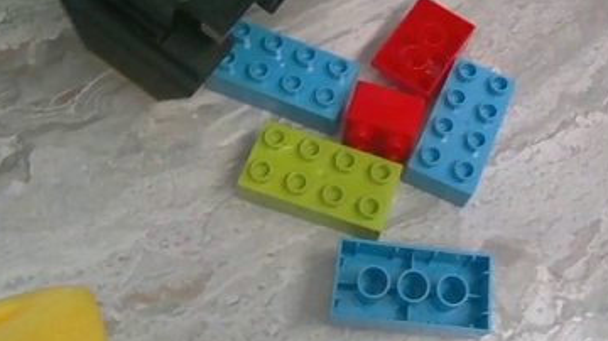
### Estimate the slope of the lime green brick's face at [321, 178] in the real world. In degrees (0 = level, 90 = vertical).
0°

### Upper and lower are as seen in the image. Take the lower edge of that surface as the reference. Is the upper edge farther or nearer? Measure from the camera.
Farther

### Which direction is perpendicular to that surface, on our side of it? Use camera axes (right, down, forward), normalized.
x=0.01, y=-0.35, z=-0.94

